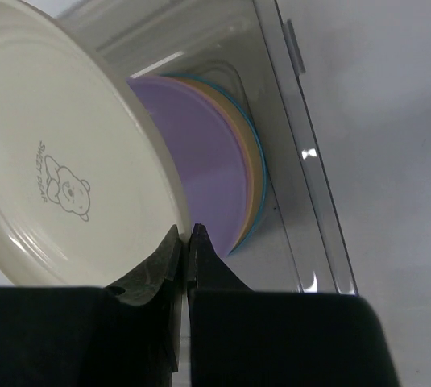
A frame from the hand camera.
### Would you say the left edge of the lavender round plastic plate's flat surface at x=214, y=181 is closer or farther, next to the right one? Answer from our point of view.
farther

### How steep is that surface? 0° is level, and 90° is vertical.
9 deg

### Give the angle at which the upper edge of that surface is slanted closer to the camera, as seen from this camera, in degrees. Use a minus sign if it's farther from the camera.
17

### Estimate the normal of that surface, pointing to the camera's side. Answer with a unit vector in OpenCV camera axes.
[-0.45, 0.30, -0.84]

